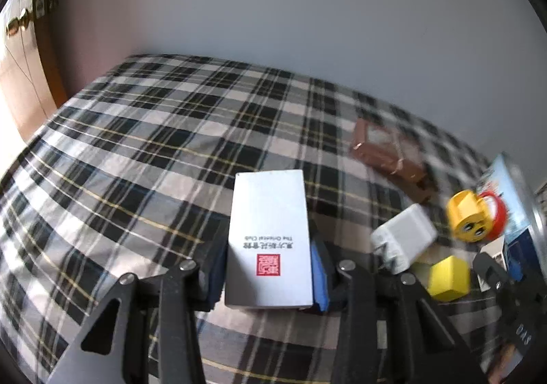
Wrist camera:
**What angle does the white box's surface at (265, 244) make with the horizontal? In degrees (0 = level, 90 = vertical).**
11 deg

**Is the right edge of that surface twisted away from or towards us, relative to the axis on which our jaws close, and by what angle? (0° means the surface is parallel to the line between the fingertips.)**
4 deg towards

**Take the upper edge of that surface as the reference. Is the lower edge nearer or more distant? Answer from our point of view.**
nearer

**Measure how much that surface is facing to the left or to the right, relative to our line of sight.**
3 deg left

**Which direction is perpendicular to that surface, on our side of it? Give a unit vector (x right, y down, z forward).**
[-0.02, -0.51, -0.86]

